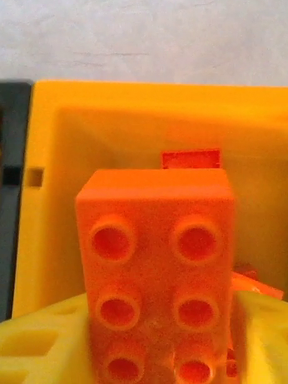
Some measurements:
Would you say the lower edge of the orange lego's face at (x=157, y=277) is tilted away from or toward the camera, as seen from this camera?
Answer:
away from the camera
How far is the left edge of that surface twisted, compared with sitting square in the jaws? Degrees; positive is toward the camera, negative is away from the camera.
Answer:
0
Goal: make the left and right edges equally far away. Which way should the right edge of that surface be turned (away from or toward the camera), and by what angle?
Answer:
turn it away from the camera by 2 degrees
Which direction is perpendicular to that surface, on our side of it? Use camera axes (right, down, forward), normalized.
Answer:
(-0.06, 0.33, -0.94)
